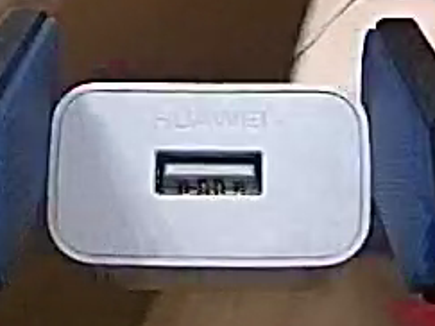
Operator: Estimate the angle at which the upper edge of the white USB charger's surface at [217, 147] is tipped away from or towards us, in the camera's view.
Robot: towards us by 5°
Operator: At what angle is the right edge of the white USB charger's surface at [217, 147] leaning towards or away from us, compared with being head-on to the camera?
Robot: away from us by 1°
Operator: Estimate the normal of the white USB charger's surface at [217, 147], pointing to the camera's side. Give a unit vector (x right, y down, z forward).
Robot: (0.02, 0.10, -0.99)
